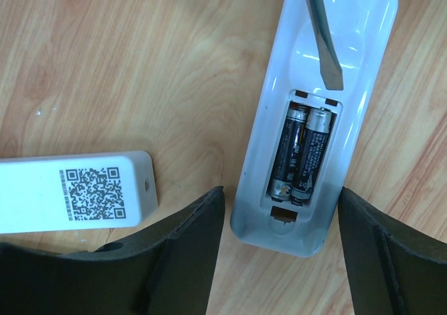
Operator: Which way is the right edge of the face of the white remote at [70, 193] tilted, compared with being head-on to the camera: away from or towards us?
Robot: Towards us.
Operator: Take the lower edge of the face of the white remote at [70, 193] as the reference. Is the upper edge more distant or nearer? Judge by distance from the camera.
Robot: Nearer.
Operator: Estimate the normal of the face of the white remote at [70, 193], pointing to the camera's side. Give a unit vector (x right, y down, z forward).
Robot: (-0.22, 0.16, -0.96)
